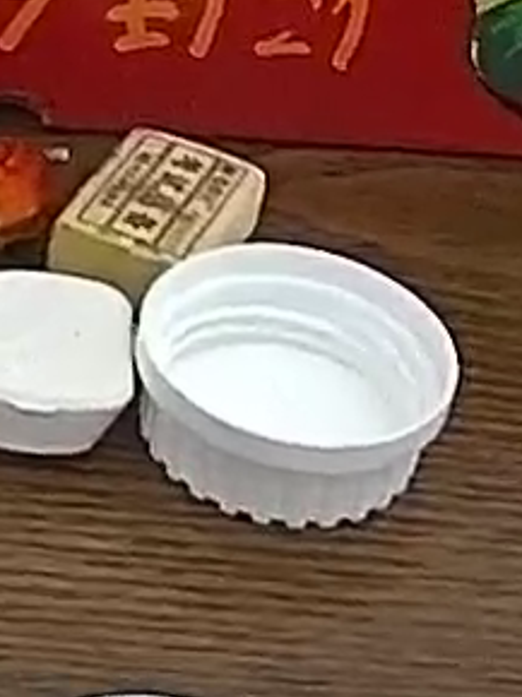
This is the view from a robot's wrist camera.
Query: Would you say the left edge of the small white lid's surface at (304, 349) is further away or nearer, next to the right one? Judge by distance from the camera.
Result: nearer
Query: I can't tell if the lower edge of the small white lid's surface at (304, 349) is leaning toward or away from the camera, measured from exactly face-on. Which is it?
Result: toward the camera
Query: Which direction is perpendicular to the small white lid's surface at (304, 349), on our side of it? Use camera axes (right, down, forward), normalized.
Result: [0.13, -0.71, -0.69]
